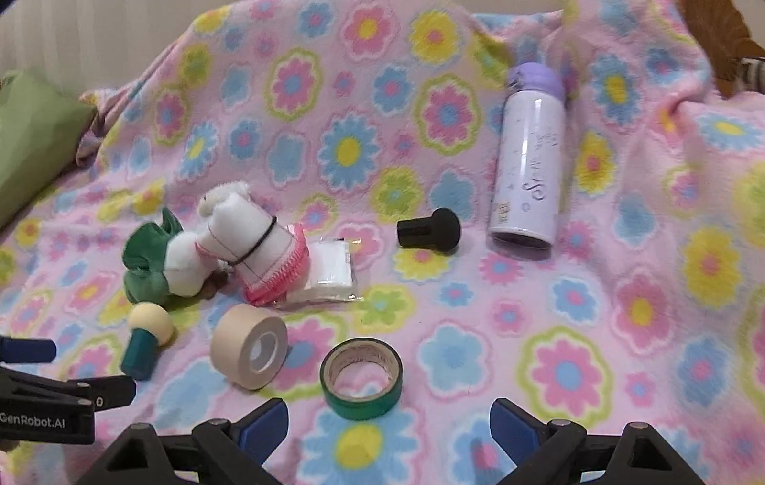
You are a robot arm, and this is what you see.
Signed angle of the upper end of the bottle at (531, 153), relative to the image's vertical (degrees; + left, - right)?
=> -6
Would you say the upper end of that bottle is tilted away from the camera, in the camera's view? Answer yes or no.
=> Yes.
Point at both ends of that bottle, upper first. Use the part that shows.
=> (537, 62) and (519, 245)
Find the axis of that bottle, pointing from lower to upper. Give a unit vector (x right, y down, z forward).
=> x=0.20, y=-0.97, z=0.13
